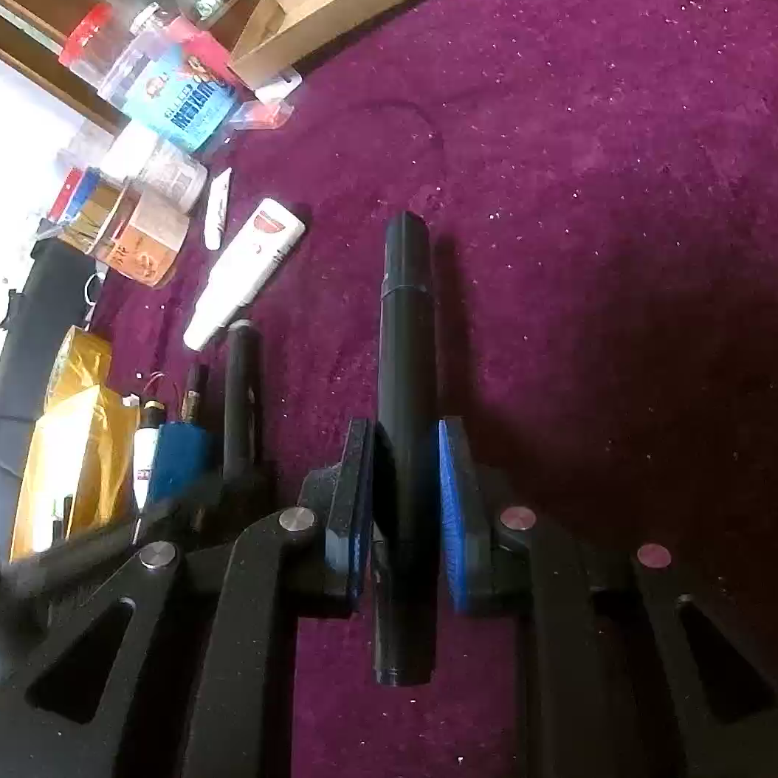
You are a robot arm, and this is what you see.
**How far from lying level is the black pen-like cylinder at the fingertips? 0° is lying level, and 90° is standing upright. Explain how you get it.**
Ends: upper (406, 212); lower (405, 684)
Axis, lower to upper (right, down, forward): (0.02, -0.91, 0.41)
Up: (-0.61, -0.30, -0.74)
Result: 3°

